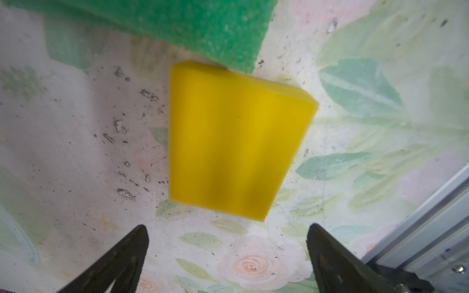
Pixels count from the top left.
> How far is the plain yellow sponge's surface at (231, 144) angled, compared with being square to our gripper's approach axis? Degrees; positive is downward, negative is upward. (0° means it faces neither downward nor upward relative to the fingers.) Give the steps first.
Normal (right, down, forward): (-0.07, 0.49, -0.87)
Fingers: (-0.04, -0.47, 0.88)
Result: 1
